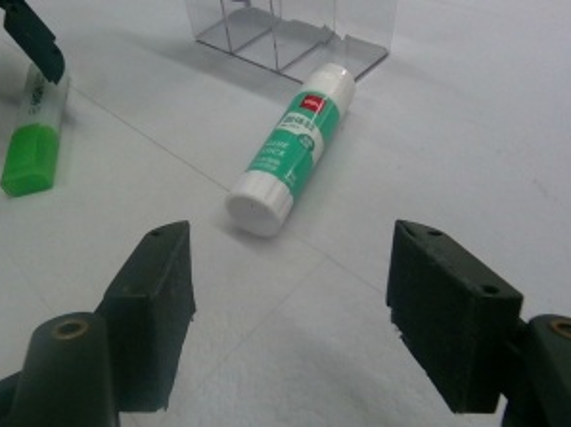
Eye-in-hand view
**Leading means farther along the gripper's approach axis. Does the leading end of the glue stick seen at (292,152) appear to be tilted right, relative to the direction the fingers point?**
Yes.

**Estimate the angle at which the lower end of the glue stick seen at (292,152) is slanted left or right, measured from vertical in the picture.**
Left by 30°.

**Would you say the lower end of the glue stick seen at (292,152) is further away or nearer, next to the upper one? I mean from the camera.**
Nearer.

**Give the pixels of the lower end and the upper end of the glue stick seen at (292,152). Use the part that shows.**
(247,230) and (341,66)

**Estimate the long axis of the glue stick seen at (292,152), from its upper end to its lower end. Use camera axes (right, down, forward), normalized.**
[-0.39, 0.74, -0.55]

